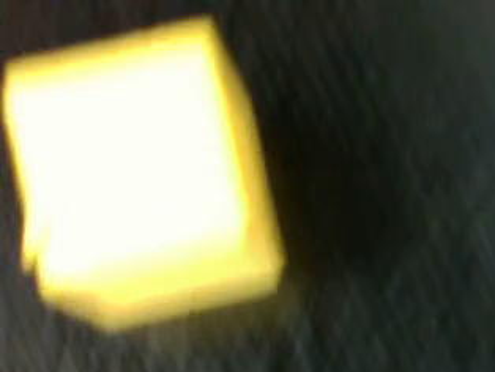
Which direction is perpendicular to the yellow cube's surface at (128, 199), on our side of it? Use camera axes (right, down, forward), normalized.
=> x=-0.17, y=-0.24, z=-0.96
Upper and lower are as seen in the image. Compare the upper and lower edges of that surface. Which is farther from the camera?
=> Upper.
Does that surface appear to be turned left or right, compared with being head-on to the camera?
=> Left.
